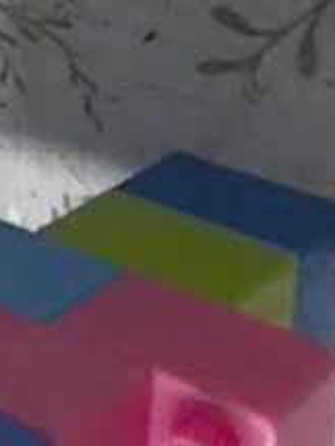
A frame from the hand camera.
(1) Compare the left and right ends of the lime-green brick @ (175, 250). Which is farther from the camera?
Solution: the left end
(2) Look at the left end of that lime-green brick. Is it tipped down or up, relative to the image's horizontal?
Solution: up
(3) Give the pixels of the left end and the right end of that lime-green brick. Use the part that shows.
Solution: (53, 207) and (302, 294)
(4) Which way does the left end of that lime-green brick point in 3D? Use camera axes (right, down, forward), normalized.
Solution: x=-0.89, y=-0.28, z=0.36
